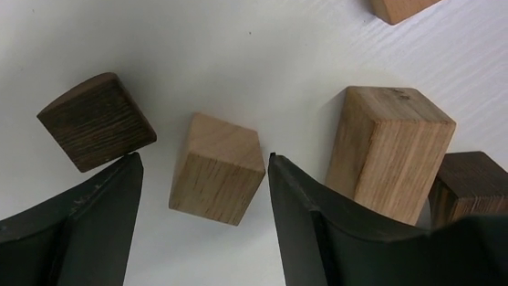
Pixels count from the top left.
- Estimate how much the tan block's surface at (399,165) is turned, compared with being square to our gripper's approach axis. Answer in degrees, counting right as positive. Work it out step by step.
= Normal (right, down, forward): x=0.08, y=0.53, z=-0.84
Fingers: x=-0.07, y=-0.81, z=0.59
Result: 0
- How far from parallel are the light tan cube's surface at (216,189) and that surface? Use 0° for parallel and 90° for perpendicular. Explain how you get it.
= Normal (right, down, forward): x=0.09, y=0.51, z=-0.85
Other normal: x=0.08, y=0.53, z=-0.84
Result: 2 degrees
